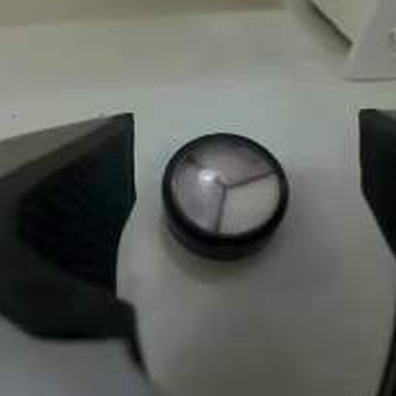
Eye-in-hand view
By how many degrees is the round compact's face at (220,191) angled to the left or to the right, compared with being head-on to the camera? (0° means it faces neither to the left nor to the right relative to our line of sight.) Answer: right by 6 degrees
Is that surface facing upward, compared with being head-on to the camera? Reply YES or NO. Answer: YES
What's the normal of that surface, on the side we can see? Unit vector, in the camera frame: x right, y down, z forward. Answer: x=0.05, y=-0.36, z=-0.93
